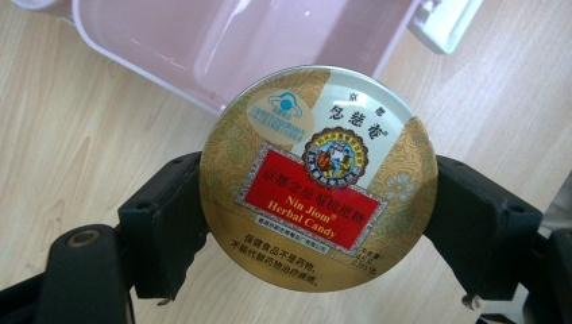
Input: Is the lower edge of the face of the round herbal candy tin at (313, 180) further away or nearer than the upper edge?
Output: further away
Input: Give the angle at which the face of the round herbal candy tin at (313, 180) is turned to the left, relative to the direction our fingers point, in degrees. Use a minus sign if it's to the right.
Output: 2
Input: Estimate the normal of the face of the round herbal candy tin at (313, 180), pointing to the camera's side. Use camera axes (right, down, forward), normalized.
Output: (-0.03, 0.26, -0.96)
